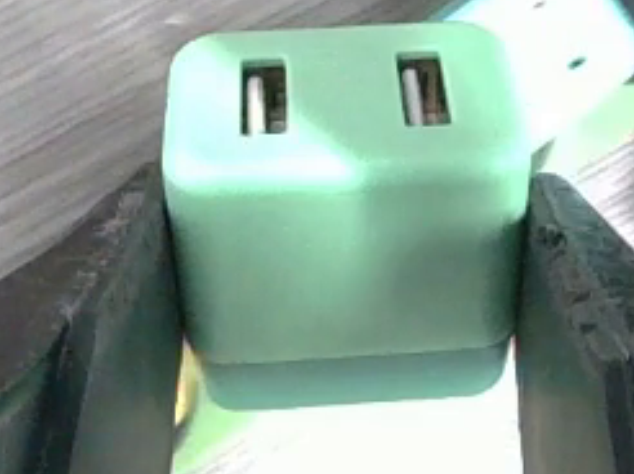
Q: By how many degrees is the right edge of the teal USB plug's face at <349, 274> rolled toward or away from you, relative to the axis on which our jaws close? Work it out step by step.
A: Normal (right, down, forward): [0.03, 0.72, -0.70]
Line between the fingertips: [1.00, 0.00, -0.04]
Result: Away from me by 3 degrees.
